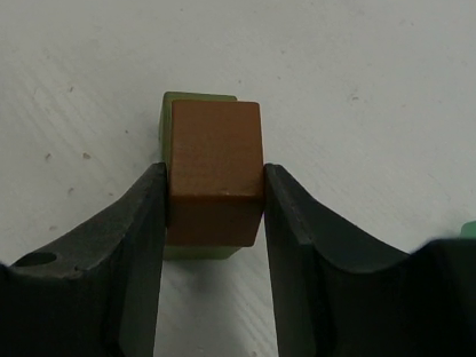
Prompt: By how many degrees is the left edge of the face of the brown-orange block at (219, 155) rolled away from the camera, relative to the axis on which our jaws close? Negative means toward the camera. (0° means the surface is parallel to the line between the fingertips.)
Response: -8

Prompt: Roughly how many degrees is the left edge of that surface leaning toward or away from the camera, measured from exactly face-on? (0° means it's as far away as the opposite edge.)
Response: 8° toward the camera

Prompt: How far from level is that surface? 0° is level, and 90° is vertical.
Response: 4°

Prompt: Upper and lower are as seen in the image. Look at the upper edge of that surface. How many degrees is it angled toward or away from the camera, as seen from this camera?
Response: 26° away from the camera

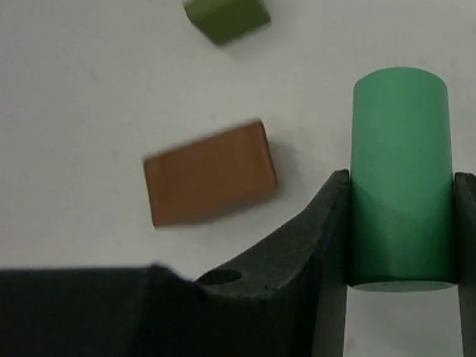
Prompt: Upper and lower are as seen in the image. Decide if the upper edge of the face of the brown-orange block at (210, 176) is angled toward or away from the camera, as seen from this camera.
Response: away from the camera

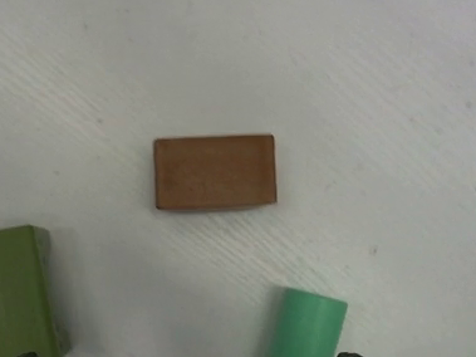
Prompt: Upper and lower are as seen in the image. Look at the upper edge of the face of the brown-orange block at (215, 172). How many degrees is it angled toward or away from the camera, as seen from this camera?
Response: 7° away from the camera

